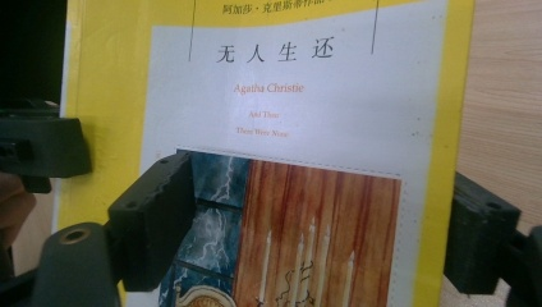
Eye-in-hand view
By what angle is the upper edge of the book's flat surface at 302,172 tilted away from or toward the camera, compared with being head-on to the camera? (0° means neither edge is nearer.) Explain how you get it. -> Normal (right, down, forward): [-0.35, 0.00, -0.94]
Result: Toward by 4°.
